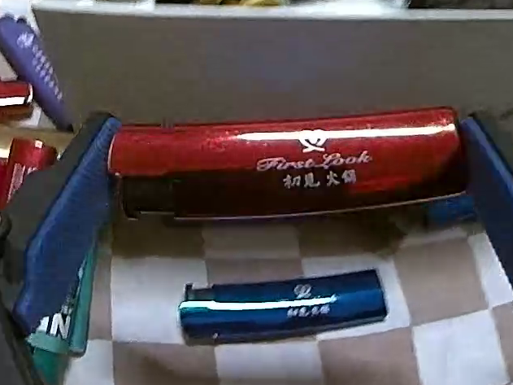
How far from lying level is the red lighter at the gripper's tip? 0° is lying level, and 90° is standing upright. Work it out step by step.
Ends: right 463,150; left 108,175
Axis, left to right (right, down, forward): x=1.00, y=-0.06, z=-0.05
Up: x=0.09, y=-0.37, z=-0.92
Result: 9 degrees
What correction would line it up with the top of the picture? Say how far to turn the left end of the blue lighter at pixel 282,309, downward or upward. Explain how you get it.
Ends: left 179,317; right 383,293
Result: turn it up by 7 degrees
